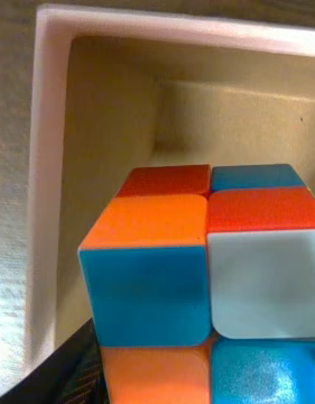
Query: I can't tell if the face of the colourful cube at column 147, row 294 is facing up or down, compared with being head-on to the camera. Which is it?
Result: down
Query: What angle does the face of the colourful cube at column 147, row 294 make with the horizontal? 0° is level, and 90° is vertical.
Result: 9 degrees
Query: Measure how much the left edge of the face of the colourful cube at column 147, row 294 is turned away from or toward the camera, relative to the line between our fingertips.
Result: 3 degrees away
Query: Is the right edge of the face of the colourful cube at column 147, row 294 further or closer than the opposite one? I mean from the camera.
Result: closer
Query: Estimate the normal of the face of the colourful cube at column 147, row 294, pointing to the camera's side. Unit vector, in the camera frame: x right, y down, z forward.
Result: x=-0.16, y=0.31, z=-0.94
